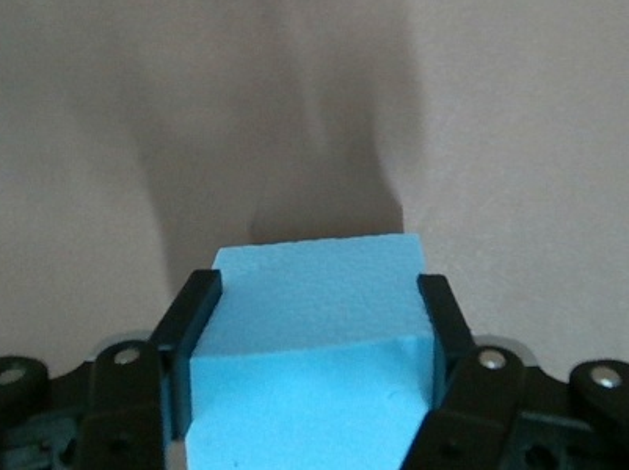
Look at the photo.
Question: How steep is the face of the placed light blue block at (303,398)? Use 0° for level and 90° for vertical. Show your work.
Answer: Normal (right, down, forward): x=0.07, y=0.32, z=-0.95
Up: x=0.02, y=0.40, z=-0.92
Result: 6°

